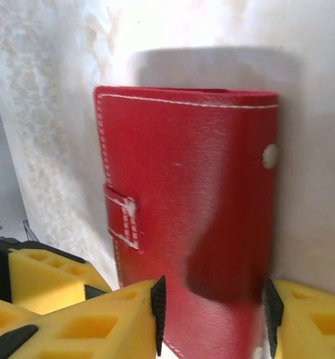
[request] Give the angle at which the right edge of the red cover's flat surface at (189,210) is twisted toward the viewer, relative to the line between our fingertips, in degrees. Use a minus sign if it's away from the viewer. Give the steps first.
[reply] Normal (right, down, forward): x=-0.75, y=0.26, z=-0.61
Line between the fingertips: x=0.99, y=0.00, z=-0.15
Result: 41
